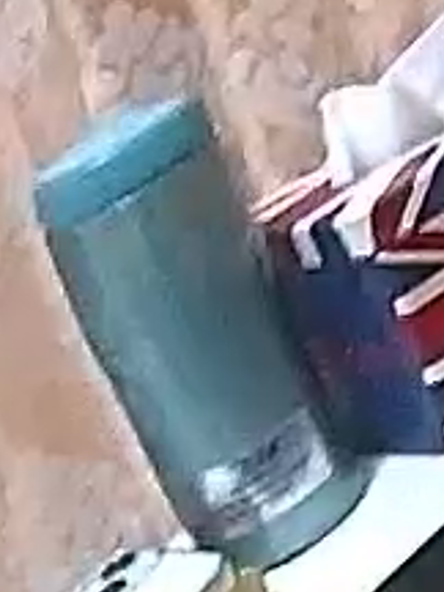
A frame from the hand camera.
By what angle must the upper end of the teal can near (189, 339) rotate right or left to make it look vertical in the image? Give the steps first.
Ends: upper (108, 115); lower (282, 560)
Result: Turn it 21 deg right.

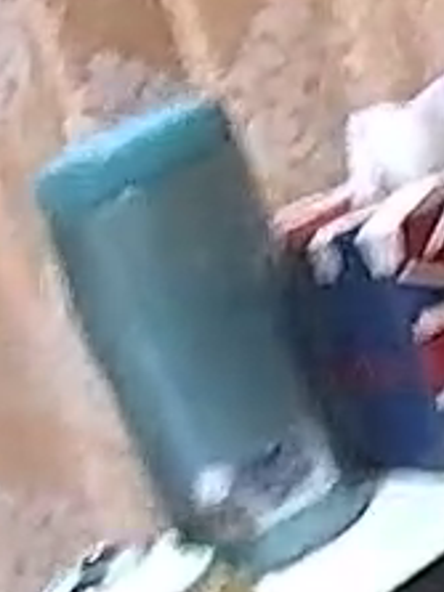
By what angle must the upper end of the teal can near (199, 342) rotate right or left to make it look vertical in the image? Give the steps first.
Ends: upper (127, 121); lower (278, 564)
Result: Turn it 19 deg right.

